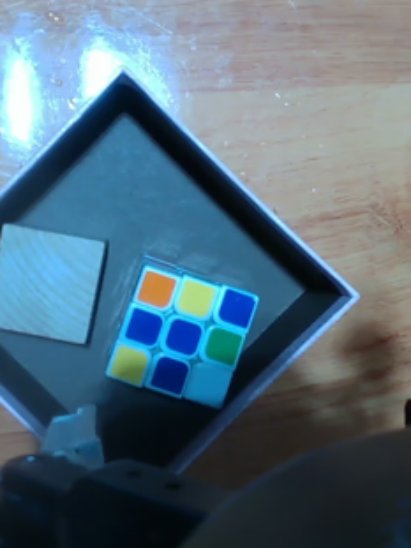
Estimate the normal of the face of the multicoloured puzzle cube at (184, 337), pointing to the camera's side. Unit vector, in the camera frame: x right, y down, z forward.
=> [0.10, 0.08, -0.99]
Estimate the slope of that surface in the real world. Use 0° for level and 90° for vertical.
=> 1 deg
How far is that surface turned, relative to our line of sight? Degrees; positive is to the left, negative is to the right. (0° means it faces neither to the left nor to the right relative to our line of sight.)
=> -4
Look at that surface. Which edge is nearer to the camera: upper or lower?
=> upper
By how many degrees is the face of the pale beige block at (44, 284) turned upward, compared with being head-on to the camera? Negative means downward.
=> -5
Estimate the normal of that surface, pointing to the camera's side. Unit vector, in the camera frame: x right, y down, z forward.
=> [0.13, 0.07, -0.99]
